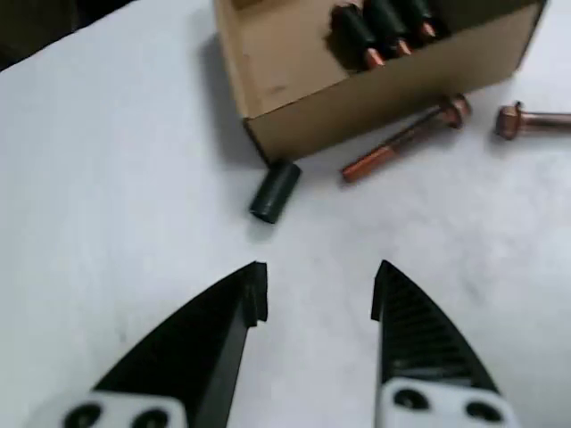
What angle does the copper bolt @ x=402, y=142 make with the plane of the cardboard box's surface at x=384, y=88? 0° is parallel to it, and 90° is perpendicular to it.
12°

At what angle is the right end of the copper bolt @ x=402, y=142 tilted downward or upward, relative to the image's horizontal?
33° upward

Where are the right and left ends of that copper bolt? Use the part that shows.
x=467, y=100 and x=344, y=179

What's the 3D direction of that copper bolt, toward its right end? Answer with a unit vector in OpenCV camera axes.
[0.83, -0.54, -0.13]

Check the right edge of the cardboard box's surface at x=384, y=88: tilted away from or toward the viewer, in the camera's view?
Away from the viewer

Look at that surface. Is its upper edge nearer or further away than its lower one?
Nearer

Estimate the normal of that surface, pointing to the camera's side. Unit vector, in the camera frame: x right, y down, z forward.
[0.22, 0.86, -0.46]

